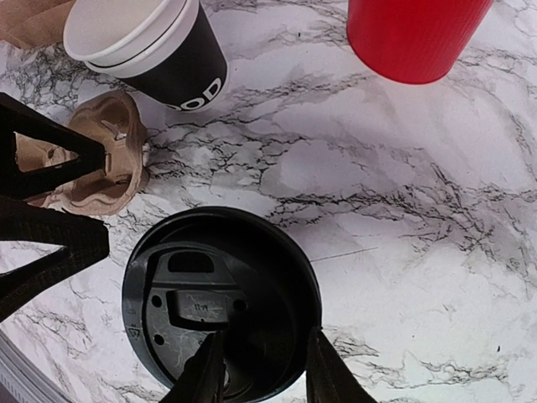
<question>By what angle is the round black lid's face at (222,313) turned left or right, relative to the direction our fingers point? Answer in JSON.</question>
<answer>{"direction": "left", "degrees": 14}</answer>
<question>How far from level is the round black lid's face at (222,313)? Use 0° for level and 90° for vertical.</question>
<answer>6 deg</answer>
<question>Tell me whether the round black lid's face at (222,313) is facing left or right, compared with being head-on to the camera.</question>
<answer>Left</answer>
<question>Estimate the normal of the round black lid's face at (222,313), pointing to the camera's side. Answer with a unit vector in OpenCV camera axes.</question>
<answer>(-0.19, 0.01, -0.98)</answer>
